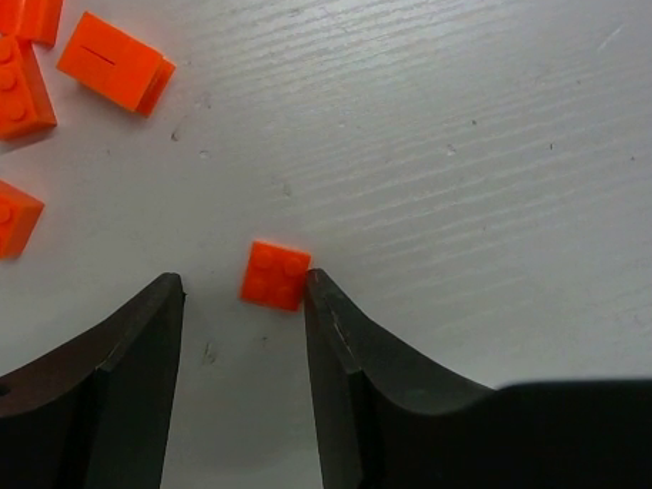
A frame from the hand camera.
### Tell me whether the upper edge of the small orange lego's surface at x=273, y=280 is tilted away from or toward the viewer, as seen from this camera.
Toward the viewer

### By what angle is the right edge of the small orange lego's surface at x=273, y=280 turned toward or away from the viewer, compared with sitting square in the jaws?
Toward the viewer by 1°

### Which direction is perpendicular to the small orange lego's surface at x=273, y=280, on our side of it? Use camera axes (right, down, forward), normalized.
[0.09, 0.11, -0.99]

